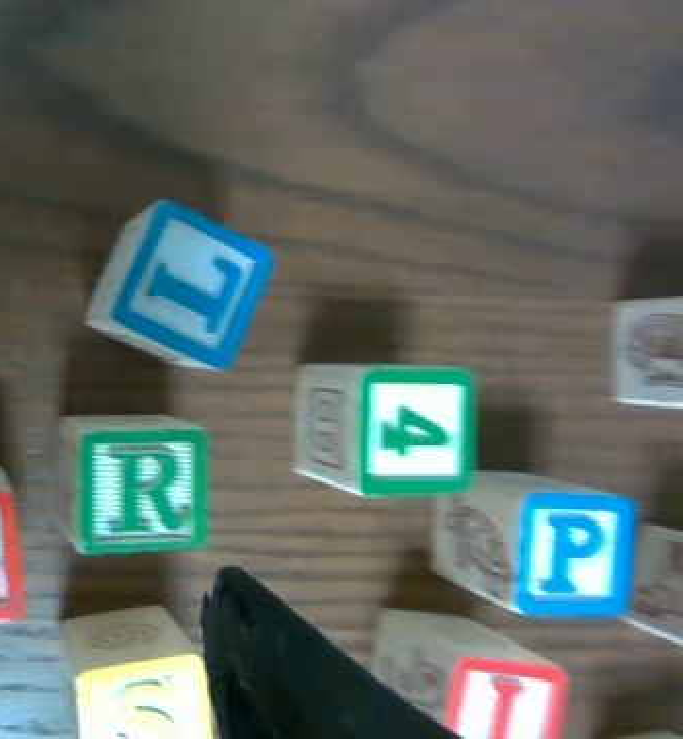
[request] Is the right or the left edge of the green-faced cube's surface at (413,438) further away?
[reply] right
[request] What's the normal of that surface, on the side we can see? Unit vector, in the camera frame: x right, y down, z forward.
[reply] (0.50, 0.03, -0.86)
